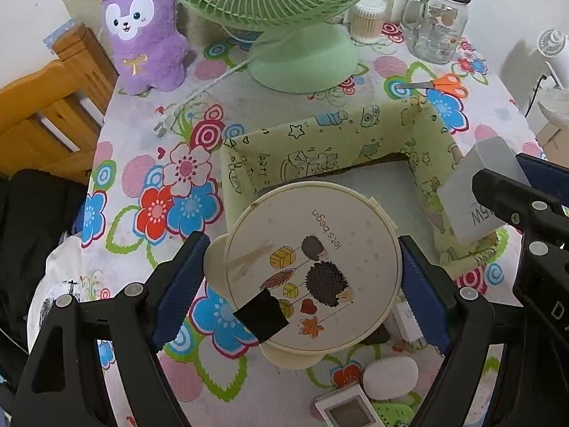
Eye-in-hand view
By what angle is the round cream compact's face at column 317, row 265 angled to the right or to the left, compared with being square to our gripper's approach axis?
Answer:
5° left.
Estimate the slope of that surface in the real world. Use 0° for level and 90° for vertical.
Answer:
12°.
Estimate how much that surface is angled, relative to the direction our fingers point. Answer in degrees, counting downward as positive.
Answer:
-33
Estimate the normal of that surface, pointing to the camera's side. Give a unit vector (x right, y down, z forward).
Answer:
x=-0.11, y=-0.11, z=-0.99
